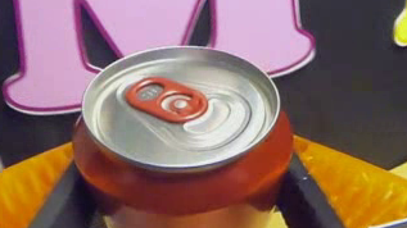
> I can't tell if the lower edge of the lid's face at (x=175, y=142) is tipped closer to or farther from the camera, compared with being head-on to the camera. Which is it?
Closer to the camera.
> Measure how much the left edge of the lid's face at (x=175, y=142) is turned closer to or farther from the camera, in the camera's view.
Farther from the camera by 3 degrees.
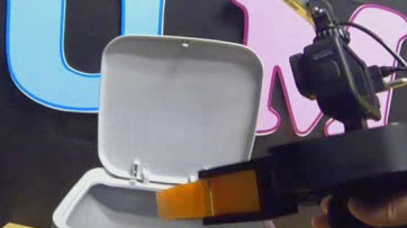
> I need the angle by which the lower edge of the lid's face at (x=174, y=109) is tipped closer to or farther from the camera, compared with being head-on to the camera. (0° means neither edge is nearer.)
Farther from the camera by 11 degrees.
